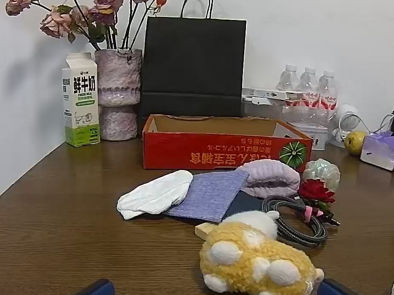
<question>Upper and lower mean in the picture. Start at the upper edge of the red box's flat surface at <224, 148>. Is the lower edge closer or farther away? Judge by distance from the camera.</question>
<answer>Farther away.</answer>
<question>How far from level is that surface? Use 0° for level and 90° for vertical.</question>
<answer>88 degrees.</answer>
